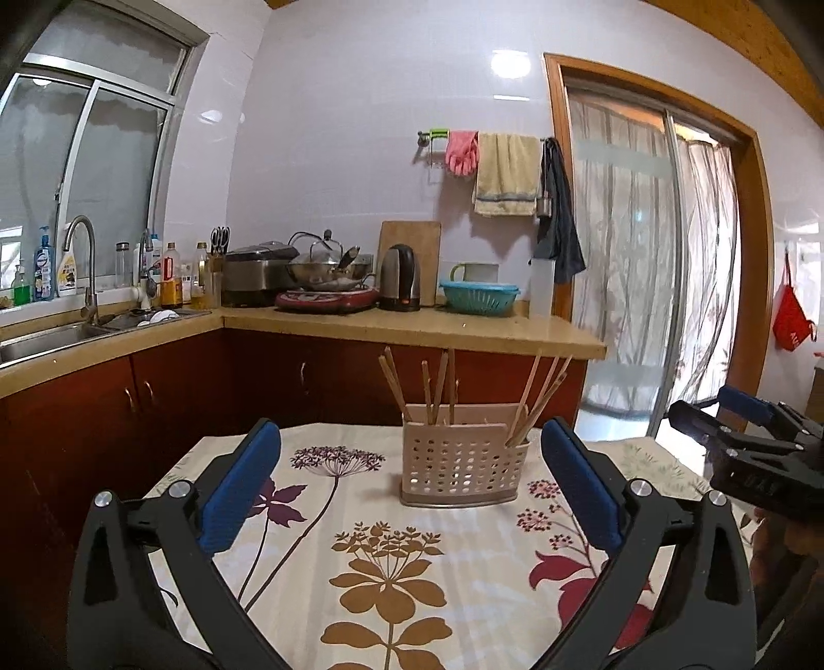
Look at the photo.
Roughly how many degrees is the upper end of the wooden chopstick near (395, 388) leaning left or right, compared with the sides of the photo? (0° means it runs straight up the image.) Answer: 24 deg left
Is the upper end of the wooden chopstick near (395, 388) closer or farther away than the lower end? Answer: closer
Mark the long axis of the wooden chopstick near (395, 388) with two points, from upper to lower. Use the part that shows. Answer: (380, 355) and (409, 421)
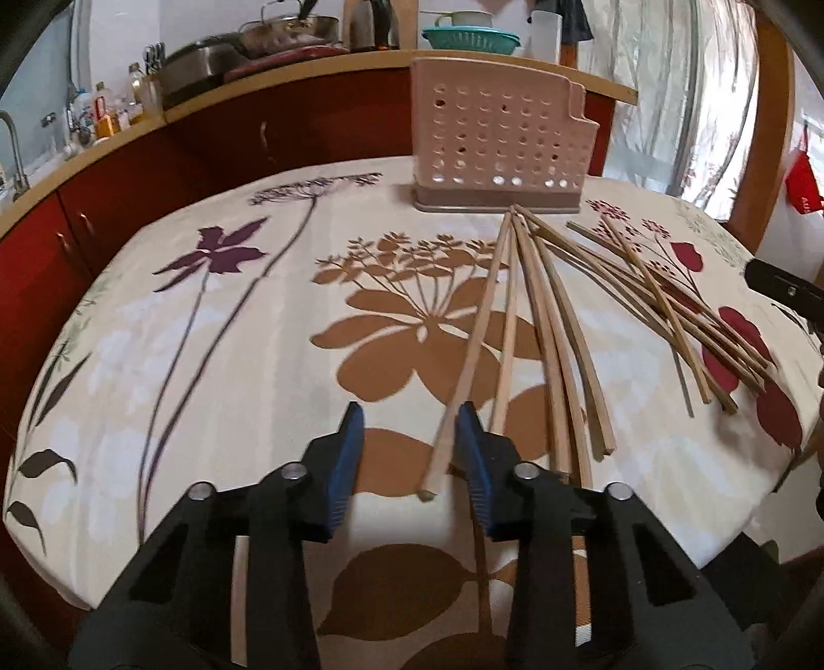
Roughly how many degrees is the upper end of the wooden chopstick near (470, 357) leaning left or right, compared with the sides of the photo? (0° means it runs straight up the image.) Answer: 16 deg right
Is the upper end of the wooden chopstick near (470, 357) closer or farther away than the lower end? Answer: farther away
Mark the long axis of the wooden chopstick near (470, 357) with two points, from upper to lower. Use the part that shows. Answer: (507, 212) and (424, 500)
